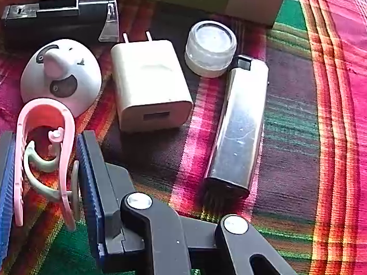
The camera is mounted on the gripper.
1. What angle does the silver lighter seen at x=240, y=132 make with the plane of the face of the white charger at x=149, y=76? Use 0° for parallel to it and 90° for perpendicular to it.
2 degrees
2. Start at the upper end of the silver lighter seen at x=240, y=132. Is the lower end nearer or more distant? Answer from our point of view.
Nearer
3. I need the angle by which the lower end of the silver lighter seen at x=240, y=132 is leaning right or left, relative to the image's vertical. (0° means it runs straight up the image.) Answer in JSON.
{"direction": "left", "degrees": 11}
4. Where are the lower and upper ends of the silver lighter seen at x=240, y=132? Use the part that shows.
x=222, y=206 and x=250, y=56
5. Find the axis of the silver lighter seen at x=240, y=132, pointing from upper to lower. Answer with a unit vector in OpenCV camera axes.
(-0.26, 0.81, -0.52)
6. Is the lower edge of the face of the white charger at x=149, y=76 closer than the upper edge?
Yes
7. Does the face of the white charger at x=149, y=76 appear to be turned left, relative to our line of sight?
No
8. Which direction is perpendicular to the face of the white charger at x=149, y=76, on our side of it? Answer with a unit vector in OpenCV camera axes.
(0.22, -0.51, -0.83)
